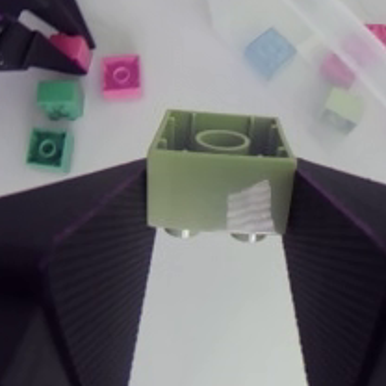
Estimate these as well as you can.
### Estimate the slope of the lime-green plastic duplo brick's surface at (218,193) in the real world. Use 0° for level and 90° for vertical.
35 deg

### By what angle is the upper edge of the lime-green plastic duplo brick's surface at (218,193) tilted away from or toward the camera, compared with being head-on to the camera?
Toward by 24 deg

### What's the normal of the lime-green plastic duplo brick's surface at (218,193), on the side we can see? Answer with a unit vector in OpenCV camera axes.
(-0.09, 0.41, -0.91)

